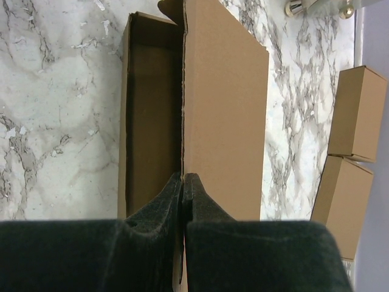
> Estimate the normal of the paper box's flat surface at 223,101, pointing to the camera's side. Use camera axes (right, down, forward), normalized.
[0.84, 0.04, -0.54]
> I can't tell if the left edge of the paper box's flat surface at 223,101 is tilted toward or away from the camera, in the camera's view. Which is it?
Toward the camera
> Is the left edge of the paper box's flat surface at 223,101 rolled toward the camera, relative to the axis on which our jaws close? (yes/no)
Yes
